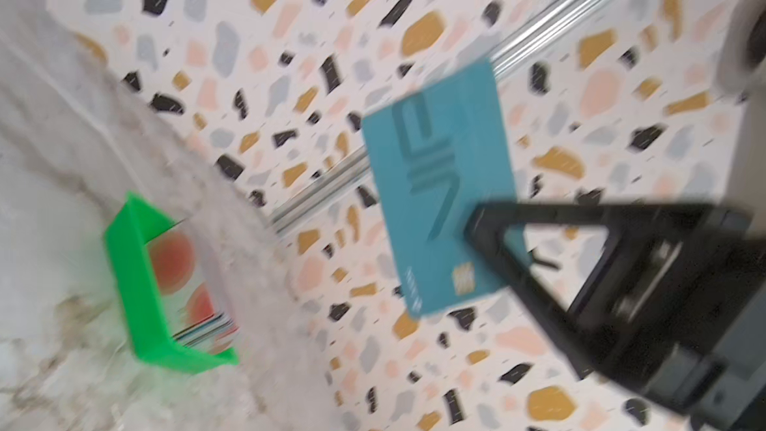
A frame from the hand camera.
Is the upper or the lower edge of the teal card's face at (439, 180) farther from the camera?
The upper edge
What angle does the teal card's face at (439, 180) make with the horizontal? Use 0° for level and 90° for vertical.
82 degrees
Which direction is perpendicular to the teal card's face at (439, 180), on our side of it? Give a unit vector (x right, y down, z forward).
(0.04, -0.12, -0.99)
